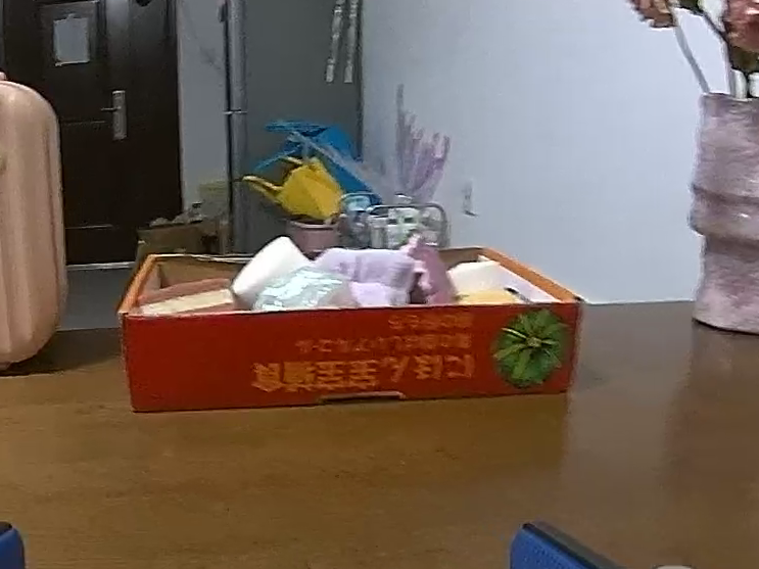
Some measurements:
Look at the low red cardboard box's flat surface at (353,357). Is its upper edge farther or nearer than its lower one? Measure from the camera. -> nearer
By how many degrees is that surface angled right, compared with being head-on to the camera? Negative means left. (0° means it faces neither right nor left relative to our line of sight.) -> 10
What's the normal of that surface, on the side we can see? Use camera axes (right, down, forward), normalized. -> [0.20, 0.26, -0.94]
